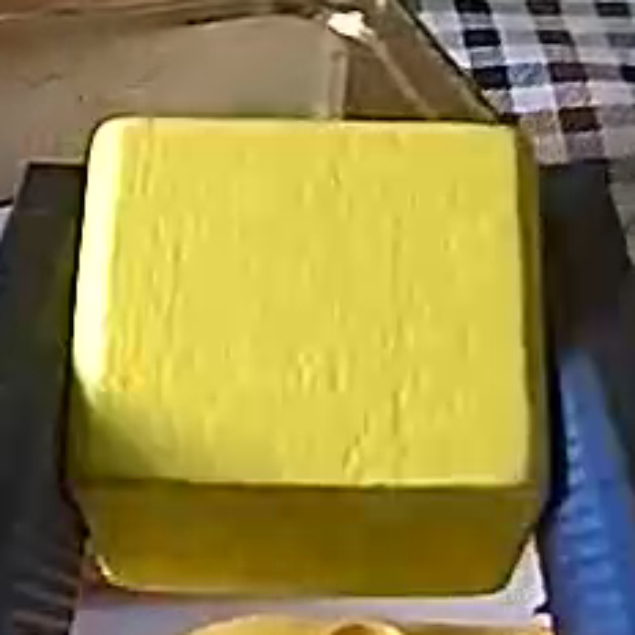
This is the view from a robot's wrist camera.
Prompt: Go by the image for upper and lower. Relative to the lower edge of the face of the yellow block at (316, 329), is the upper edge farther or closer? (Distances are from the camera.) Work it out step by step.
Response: Normal (right, down, forward): (0.00, -0.35, -0.94)
Result: Farther.

